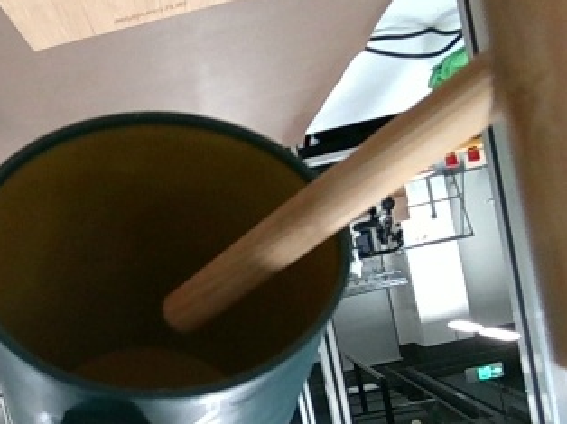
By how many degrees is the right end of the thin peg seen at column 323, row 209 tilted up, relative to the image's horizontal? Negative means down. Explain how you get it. Ends: right column 506, row 76; left column 167, row 323
Result: 36
